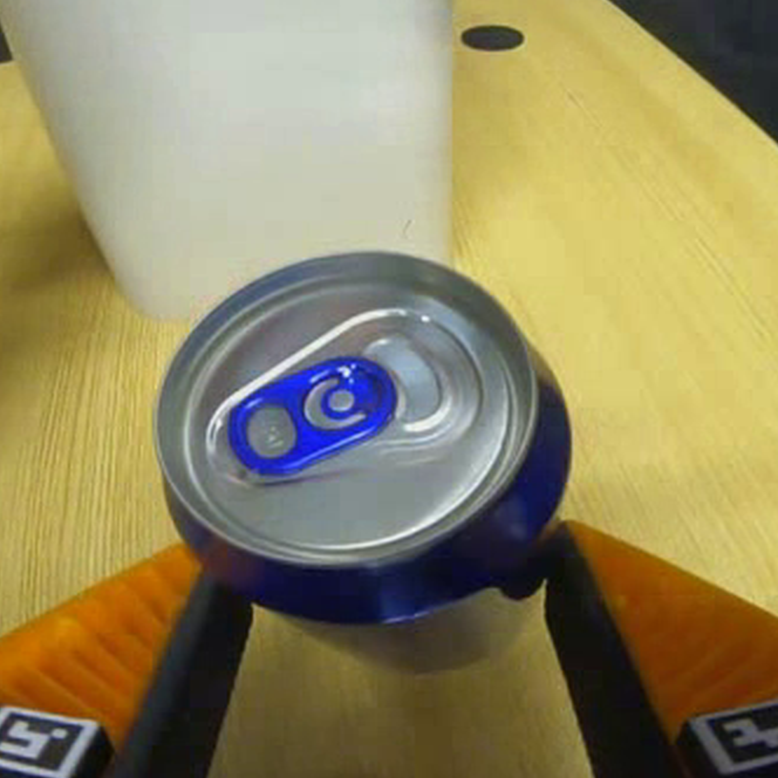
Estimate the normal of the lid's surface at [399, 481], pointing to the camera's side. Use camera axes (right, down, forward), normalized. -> (-0.13, -0.22, -0.97)
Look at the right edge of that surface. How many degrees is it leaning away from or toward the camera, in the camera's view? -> Toward the camera by 7 degrees.
